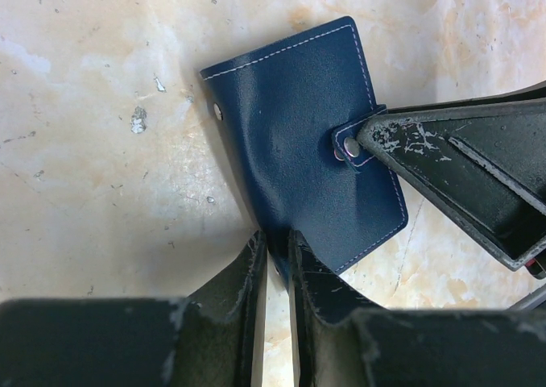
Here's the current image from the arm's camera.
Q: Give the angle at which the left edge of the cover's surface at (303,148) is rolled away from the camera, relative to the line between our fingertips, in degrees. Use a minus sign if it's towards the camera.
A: -27
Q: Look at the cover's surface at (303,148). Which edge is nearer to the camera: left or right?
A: the left edge
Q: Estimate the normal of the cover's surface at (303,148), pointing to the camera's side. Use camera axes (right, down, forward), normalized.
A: x=0.44, y=0.13, z=-0.89
